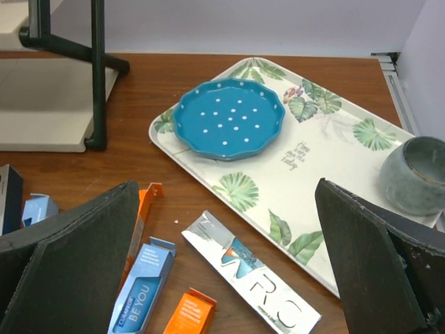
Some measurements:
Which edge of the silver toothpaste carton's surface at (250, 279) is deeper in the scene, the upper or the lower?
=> Upper
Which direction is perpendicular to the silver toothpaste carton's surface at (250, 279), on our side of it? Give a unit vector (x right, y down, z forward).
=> [-0.05, -0.57, -0.82]
